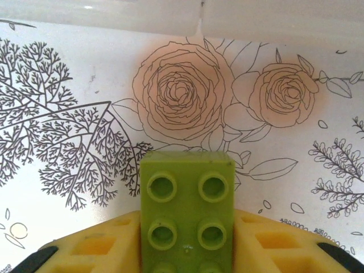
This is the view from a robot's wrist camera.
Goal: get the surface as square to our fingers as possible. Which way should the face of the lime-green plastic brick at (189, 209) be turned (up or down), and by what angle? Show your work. Normal (right, down, forward): (-0.01, 0.10, -0.99)
Fingers: (0.00, -0.42, 0.91)
Result: Turn it down by 19 degrees
